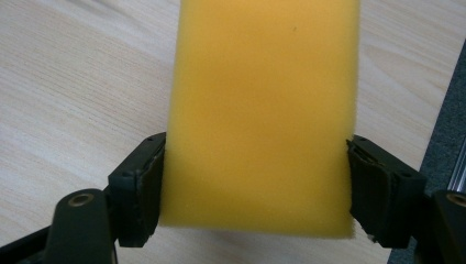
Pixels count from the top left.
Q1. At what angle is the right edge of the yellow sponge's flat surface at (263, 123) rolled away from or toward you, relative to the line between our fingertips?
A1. 0 deg.

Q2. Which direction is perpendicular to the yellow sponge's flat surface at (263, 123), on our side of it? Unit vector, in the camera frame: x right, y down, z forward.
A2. x=0.02, y=-0.07, z=-1.00

